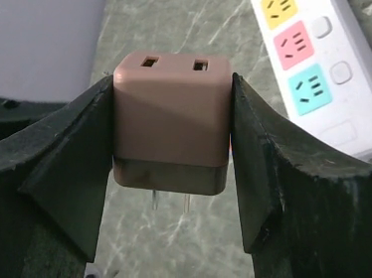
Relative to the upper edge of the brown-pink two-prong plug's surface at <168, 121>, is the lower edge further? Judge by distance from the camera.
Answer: Yes.
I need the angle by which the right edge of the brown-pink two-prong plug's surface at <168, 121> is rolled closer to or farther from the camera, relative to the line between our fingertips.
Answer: 4° closer to the camera.
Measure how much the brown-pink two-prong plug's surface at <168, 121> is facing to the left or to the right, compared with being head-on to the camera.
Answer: 8° to the left.
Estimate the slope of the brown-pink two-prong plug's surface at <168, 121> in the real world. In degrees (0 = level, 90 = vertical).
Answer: 53°.
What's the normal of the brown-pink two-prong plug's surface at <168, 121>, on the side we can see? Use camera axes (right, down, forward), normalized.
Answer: [-0.08, 0.46, -0.88]
